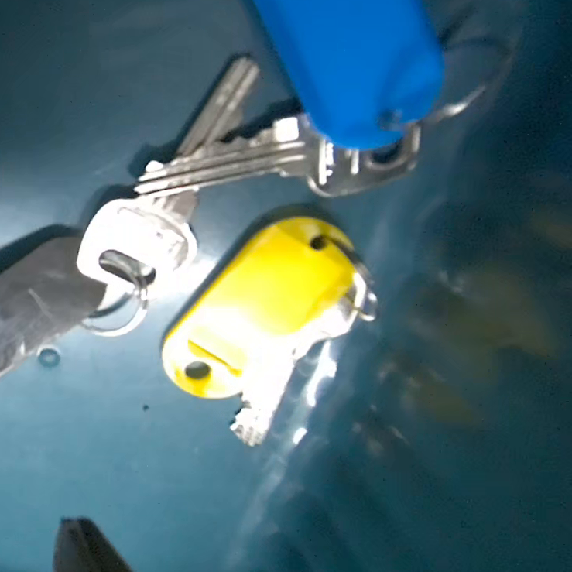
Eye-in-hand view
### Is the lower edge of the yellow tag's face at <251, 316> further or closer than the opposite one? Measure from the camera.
further

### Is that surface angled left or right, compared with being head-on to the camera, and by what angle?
14° right

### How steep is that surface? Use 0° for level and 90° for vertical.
3°

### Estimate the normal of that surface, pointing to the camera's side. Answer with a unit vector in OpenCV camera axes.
(0.25, 0.50, -0.83)

